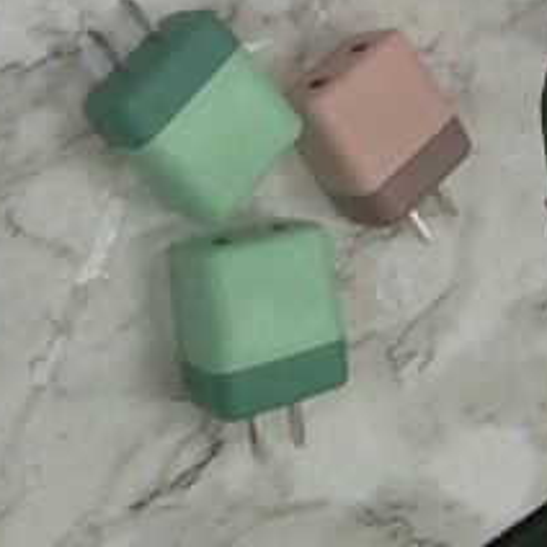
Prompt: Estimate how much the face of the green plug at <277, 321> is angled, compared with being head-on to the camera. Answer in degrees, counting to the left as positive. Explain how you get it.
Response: Normal (right, down, forward): (0.46, 0.12, -0.88)
Result: -28

